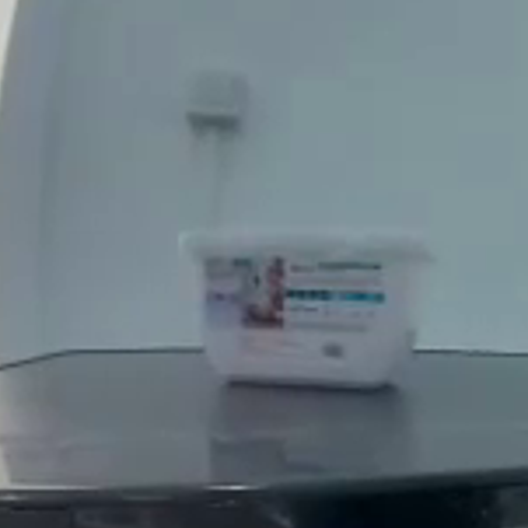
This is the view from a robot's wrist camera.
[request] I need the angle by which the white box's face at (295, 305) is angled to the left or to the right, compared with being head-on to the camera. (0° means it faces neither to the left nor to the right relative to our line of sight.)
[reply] left by 23°
